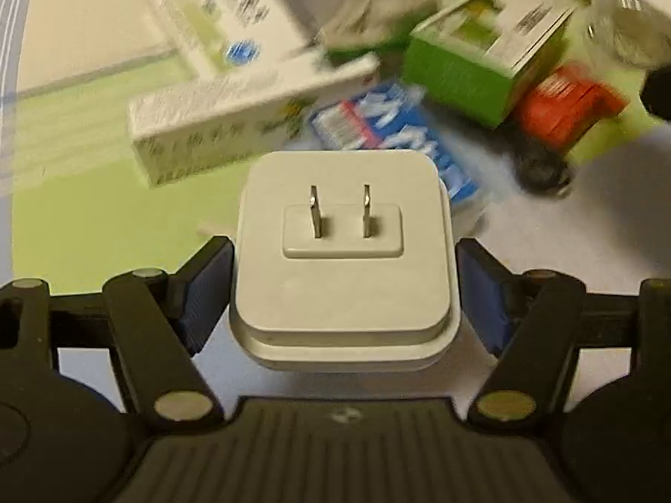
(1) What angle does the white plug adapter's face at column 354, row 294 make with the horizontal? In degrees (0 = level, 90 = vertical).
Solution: 1 deg
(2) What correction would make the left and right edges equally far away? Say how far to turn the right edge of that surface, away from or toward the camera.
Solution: 0 deg
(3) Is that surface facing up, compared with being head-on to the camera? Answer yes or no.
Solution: Yes
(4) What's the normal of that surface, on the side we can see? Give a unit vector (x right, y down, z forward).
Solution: (-0.04, -0.46, -0.89)
